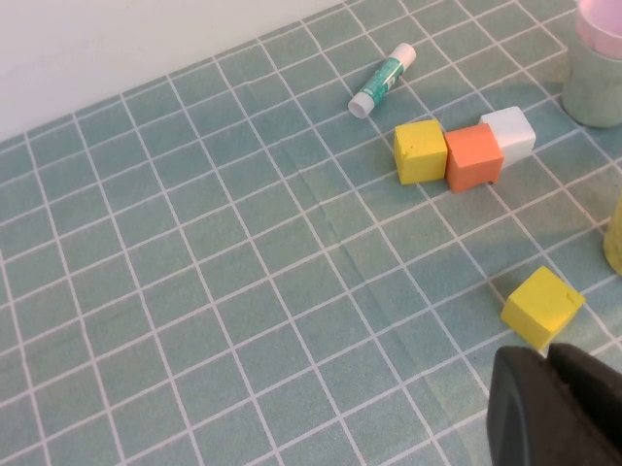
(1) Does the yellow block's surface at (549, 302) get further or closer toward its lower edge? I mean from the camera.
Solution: Closer.
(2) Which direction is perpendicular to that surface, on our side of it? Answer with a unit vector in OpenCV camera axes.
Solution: (-0.08, -0.49, -0.87)
